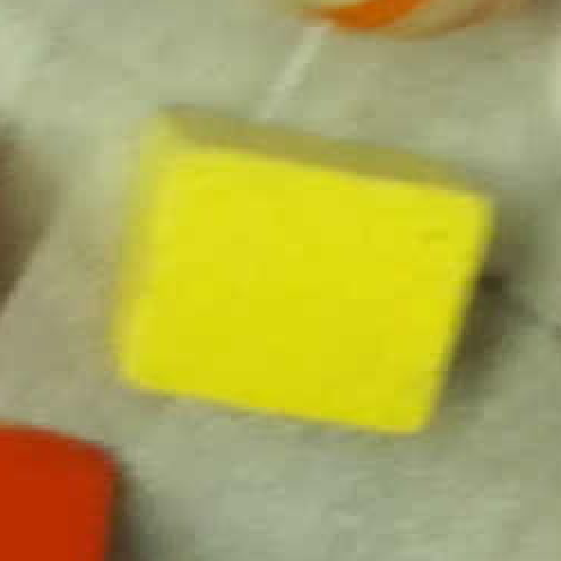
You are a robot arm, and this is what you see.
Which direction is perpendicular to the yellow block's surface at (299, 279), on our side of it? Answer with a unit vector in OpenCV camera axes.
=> [0.09, 0.35, -0.93]
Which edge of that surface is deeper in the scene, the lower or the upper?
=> lower
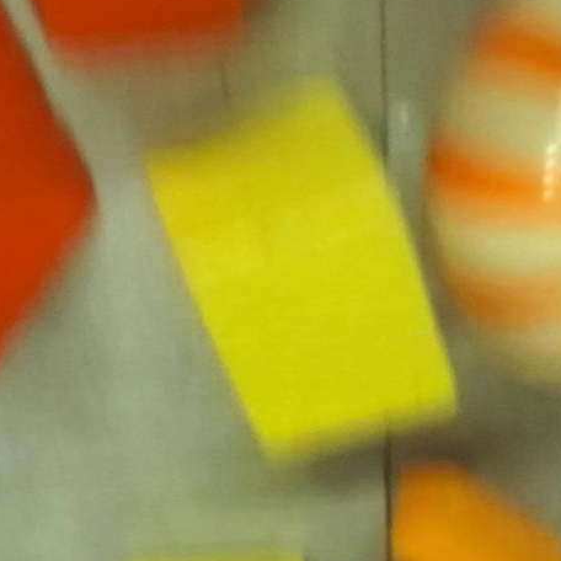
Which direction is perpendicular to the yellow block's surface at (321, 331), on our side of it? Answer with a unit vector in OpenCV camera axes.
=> [0.06, 0.60, -0.80]
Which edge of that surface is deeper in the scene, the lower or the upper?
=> lower
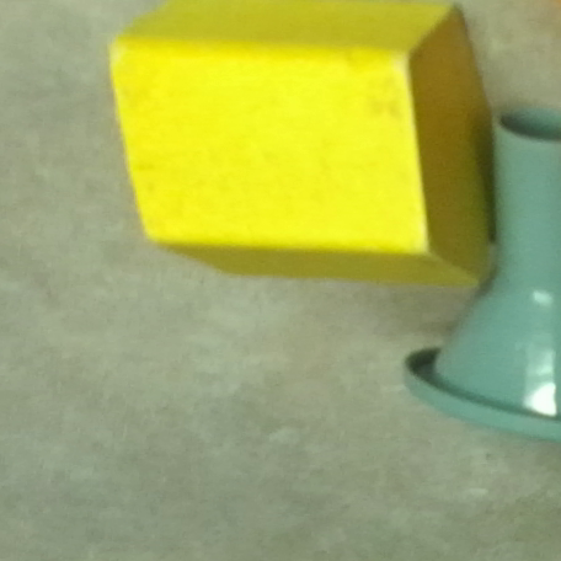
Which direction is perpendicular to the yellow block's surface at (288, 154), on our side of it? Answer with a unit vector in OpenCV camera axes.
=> [-0.38, 0.18, -0.91]
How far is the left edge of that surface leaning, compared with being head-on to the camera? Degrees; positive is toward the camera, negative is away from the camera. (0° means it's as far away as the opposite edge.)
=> -22
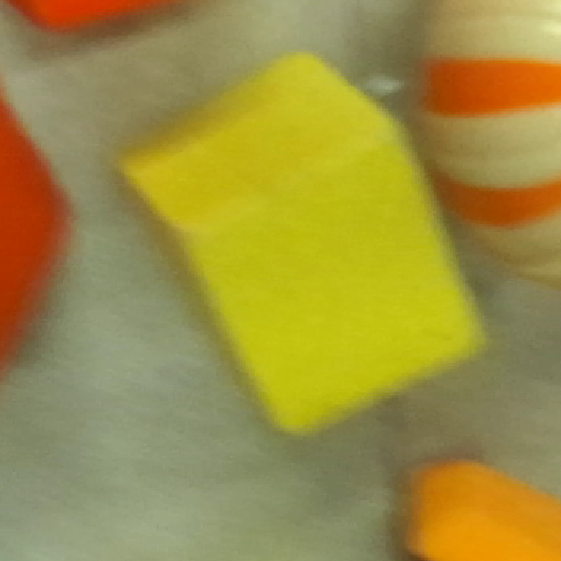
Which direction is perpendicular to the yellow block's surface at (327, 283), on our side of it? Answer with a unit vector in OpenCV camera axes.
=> [0.22, 0.50, -0.84]
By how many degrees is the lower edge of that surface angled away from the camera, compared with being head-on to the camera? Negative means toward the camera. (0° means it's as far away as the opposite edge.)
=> 31
